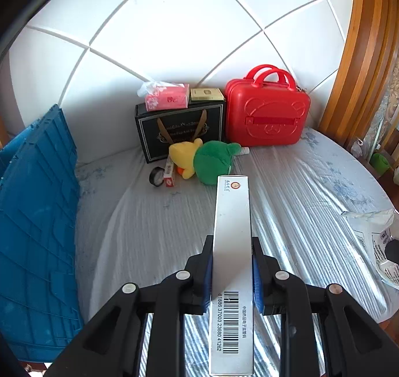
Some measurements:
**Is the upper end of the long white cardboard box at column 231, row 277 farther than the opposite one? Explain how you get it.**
Ends: upper column 231, row 175; lower column 231, row 376
Axis, lower to upper (right, down, forward): x=0.11, y=-0.79, z=0.61
Result: Yes

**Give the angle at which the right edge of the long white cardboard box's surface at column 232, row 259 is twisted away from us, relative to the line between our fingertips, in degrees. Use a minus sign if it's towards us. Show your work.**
Normal (right, down, forward): x=-0.13, y=-0.59, z=-0.80
Line between the fingertips: x=0.99, y=0.00, z=-0.16
Result: 0

